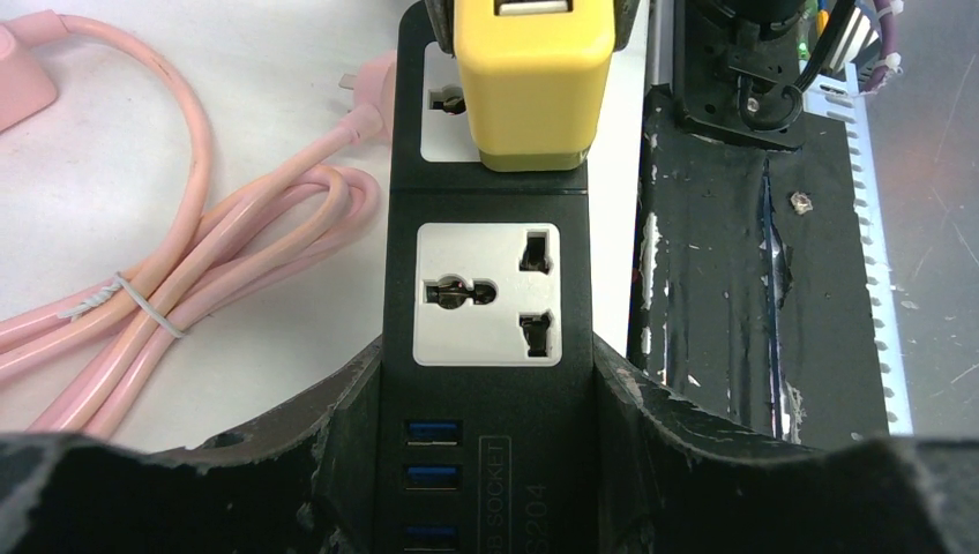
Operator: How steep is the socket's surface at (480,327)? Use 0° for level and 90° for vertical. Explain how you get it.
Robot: Normal (right, down, forward): x=-0.03, y=-0.23, z=-0.97
Up: x=0.16, y=-0.34, z=-0.92
Result: 13 degrees
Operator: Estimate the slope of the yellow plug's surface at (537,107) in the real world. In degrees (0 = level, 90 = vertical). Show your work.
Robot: Normal (right, down, forward): x=-0.02, y=0.97, z=-0.24
Up: x=0.16, y=-0.34, z=-0.92
Result: 83 degrees
